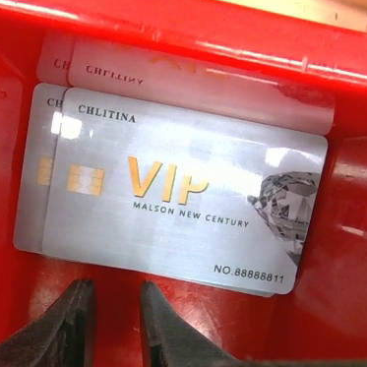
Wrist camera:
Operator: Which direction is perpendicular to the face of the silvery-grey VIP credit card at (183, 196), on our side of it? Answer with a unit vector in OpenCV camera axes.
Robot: x=0.16, y=0.10, z=-0.98
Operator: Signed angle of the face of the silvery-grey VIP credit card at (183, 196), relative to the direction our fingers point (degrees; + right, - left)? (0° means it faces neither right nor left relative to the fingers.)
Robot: 4
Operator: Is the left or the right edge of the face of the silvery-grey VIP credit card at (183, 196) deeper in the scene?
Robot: Right.
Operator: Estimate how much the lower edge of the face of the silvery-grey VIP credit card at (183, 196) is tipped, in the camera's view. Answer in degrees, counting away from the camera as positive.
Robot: 7
